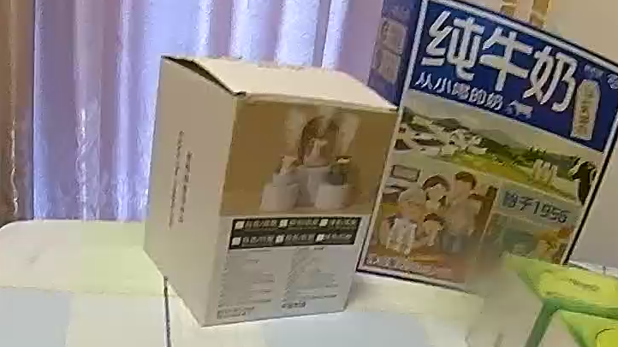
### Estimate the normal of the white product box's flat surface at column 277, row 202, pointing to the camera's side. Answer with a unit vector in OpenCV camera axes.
x=0.49, y=0.39, z=-0.78

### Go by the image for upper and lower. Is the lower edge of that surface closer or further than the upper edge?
further

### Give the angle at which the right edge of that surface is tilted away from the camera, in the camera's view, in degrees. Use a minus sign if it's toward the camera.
30

